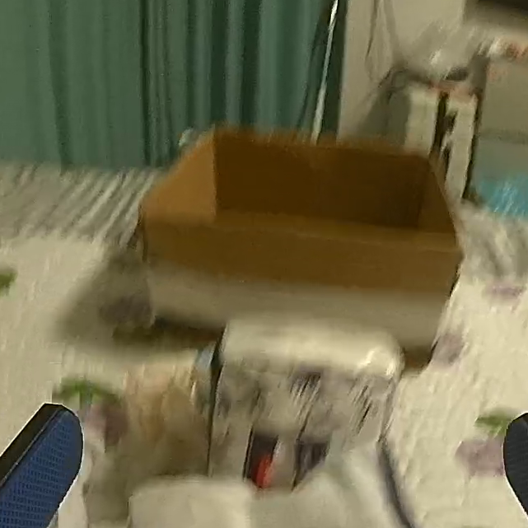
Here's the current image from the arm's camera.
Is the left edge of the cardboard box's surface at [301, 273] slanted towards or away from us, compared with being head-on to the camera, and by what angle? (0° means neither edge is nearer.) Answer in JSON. {"direction": "away", "degrees": 5}
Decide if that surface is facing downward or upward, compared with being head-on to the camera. down
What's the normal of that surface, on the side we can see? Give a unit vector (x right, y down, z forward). (-0.14, 0.52, -0.84)
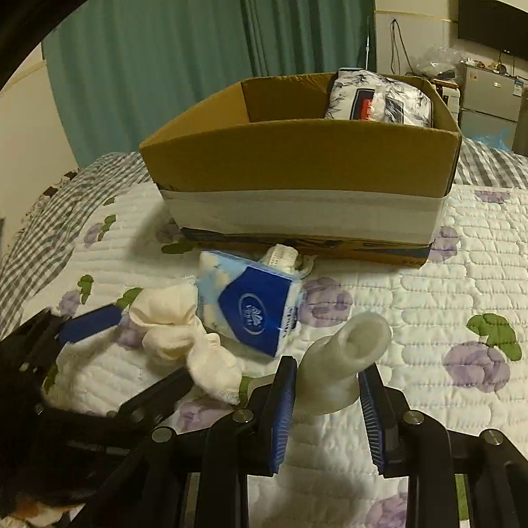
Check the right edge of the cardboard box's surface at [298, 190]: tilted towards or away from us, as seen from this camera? towards
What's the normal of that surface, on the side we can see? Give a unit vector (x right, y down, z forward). (-0.29, 0.76, -0.59)
